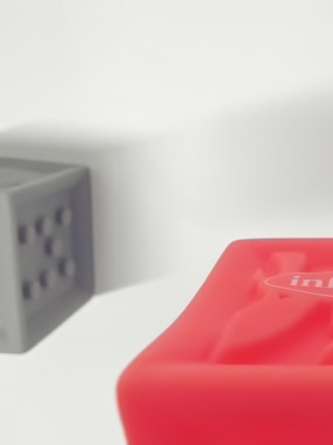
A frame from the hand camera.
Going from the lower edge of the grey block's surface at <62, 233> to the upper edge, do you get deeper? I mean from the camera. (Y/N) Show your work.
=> Normal (right, down, forward): (0.94, 0.09, -0.32)
Result: N
